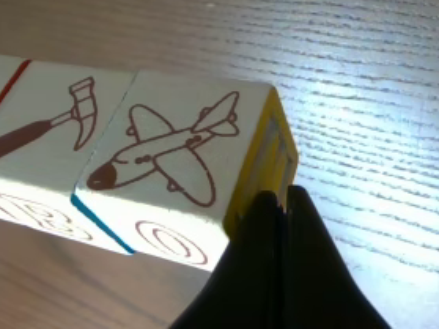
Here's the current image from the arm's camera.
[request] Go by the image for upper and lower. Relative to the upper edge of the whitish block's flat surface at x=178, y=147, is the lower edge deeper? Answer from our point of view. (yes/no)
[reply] No
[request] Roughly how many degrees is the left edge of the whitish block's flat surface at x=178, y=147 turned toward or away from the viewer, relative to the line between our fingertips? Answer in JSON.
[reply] {"direction": "away", "degrees": 10}
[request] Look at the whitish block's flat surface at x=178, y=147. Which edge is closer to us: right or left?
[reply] Right
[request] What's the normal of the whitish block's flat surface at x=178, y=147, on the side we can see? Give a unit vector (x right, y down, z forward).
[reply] (-0.24, -0.49, -0.84)
